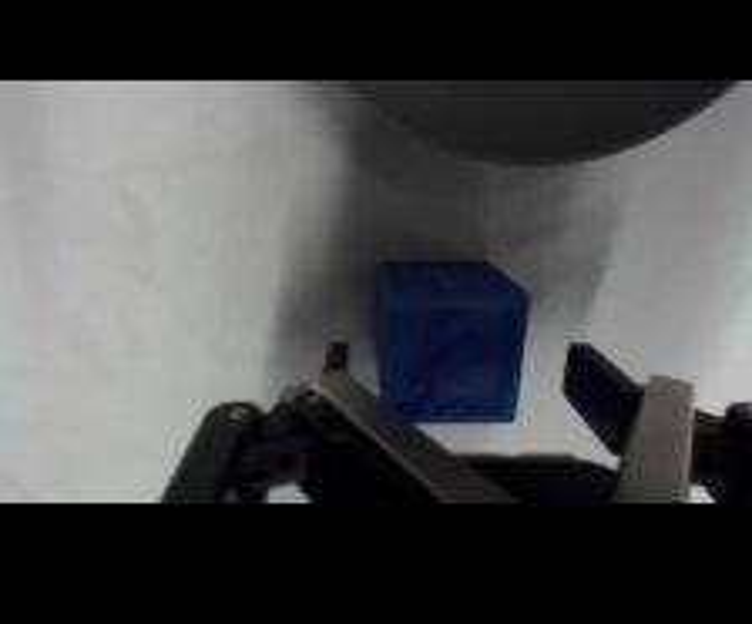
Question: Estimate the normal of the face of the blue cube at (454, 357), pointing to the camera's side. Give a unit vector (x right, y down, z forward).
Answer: [0.01, 0.32, -0.95]

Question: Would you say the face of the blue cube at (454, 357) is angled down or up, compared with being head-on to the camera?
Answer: Down.

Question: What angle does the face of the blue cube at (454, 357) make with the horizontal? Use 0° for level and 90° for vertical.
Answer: 1°.

